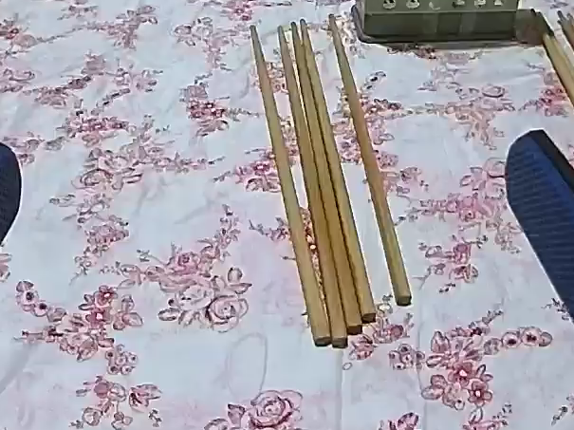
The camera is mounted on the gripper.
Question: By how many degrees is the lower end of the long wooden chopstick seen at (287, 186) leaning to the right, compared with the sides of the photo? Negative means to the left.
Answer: 12

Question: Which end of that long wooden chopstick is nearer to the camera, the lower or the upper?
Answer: the lower end

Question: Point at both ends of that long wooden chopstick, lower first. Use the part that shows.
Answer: (322, 345) and (252, 25)

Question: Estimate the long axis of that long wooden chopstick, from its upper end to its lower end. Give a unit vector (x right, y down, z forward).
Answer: (0.15, 0.74, -0.65)

